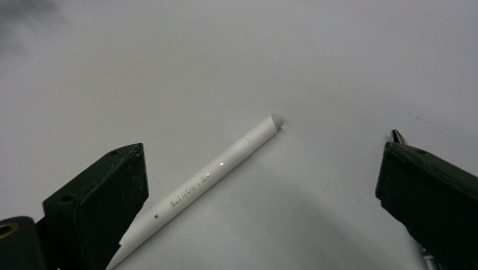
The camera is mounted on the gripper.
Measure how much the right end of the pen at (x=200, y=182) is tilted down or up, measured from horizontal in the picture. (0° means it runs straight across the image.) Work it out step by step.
Ends: right (x=281, y=117); left (x=101, y=260)
Result: 39° up
